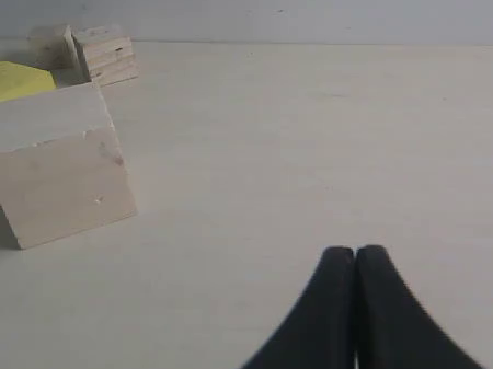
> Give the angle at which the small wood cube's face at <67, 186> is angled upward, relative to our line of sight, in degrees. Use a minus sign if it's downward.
-40
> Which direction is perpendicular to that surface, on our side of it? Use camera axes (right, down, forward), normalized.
x=0.38, y=0.63, z=-0.68
